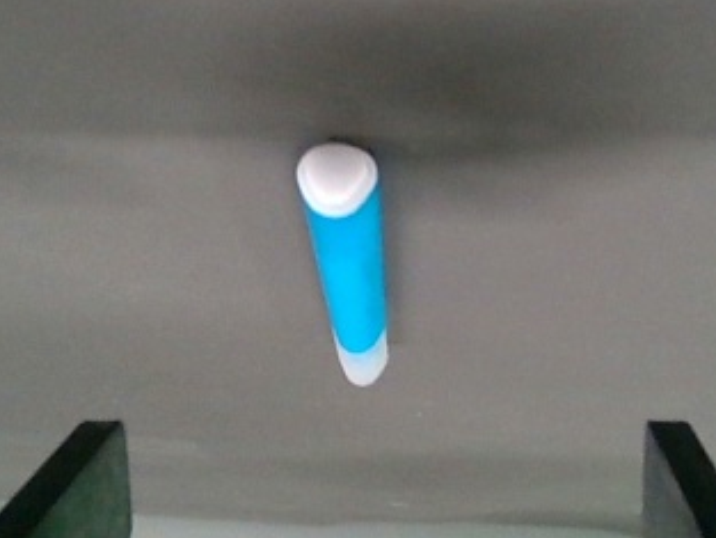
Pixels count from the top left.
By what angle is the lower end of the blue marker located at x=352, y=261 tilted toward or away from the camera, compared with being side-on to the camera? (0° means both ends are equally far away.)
66 deg away.
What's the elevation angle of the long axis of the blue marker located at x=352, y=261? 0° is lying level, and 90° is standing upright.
3 deg.
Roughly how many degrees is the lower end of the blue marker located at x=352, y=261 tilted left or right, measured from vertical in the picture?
8 deg right.
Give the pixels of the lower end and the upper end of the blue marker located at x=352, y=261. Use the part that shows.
x=369, y=385 and x=336, y=141
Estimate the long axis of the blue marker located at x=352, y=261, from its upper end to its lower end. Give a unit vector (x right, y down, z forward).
[0.06, 0.42, 0.90]
